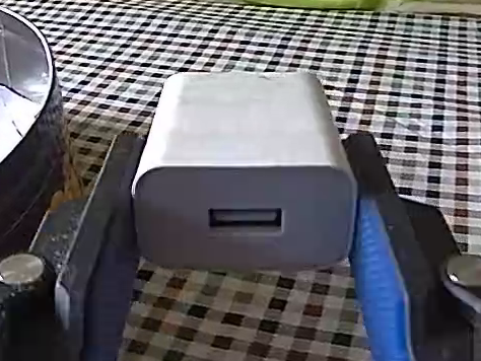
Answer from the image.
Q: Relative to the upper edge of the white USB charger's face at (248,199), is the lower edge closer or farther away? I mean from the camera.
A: farther away
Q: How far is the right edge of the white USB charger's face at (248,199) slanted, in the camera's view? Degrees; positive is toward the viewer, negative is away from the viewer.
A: 0
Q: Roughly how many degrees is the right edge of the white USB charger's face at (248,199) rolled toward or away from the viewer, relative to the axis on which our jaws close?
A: toward the viewer by 1°
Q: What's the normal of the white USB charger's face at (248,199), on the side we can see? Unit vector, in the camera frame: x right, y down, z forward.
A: [-0.01, 0.44, -0.90]
